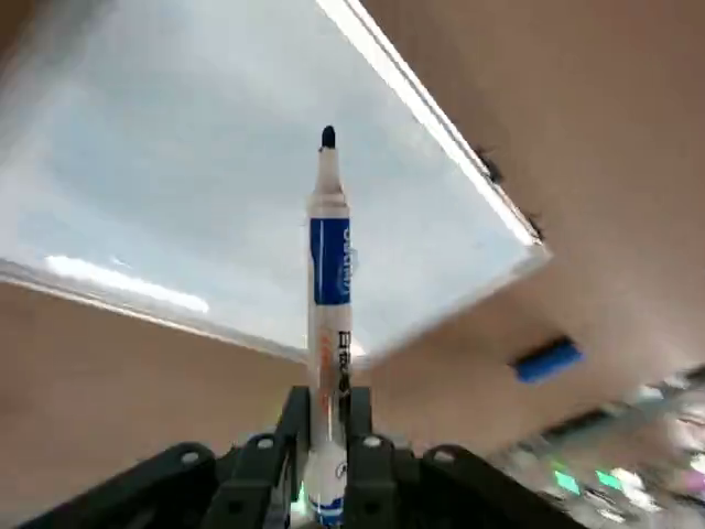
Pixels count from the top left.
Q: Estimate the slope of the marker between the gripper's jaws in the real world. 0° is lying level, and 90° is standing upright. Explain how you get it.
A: Ends: lower (328, 526); upper (328, 126)
Axis, upper to lower (right, down, forward): [0.00, 1.00, 0.05]
Up: [0.26, 0.76, -0.60]
Result: 47°
